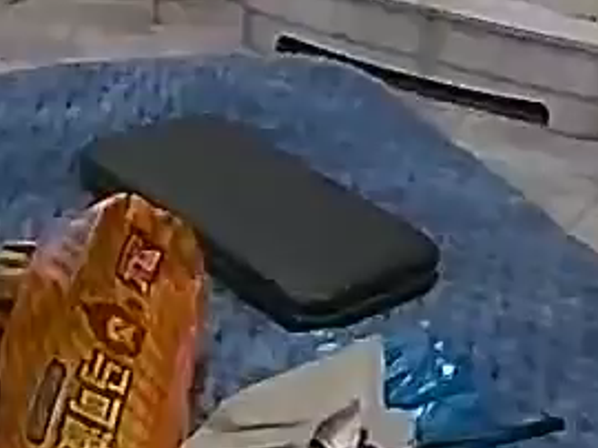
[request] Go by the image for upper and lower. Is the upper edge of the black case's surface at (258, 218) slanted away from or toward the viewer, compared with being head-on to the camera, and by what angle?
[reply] away by 61°
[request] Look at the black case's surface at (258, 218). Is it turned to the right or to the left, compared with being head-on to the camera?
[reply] right
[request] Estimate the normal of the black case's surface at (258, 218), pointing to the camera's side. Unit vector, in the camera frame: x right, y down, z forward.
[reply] x=0.12, y=-0.87, z=-0.48
